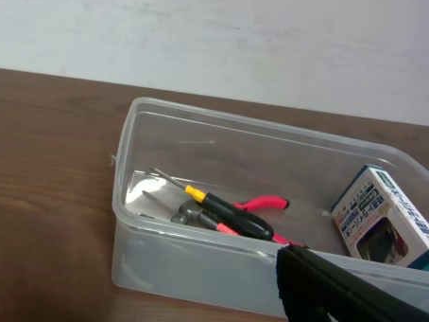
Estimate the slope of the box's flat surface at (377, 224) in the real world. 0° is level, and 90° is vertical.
85 degrees

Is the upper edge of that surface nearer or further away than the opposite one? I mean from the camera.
further away

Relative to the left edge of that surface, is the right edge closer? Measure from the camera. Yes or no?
yes

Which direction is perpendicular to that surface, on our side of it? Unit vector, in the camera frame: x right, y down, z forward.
x=-0.97, y=-0.17, z=-0.17

